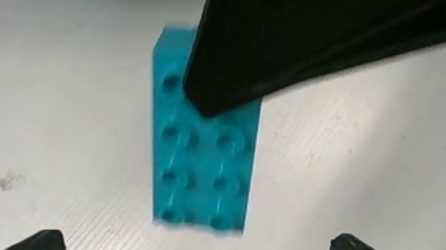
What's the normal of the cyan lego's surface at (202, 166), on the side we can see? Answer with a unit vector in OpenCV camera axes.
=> x=-0.08, y=0.34, z=-0.94
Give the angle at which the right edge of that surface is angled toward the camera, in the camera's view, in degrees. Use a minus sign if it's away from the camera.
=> 7
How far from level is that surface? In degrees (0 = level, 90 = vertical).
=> 37 deg.
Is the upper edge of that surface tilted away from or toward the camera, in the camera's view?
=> Toward the camera.
